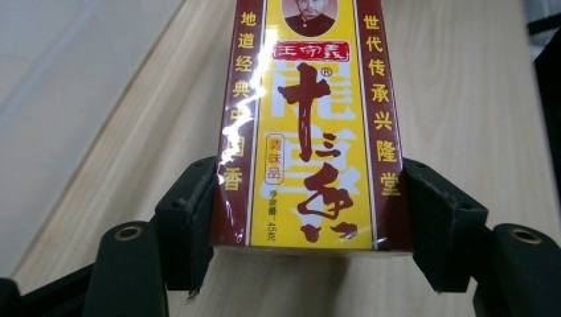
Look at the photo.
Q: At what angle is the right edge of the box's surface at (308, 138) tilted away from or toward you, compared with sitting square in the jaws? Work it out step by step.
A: Normal (right, down, forward): [-0.01, -0.36, -0.93]
Line between the fingertips: [1.00, 0.00, 0.00]
Result: 0 deg
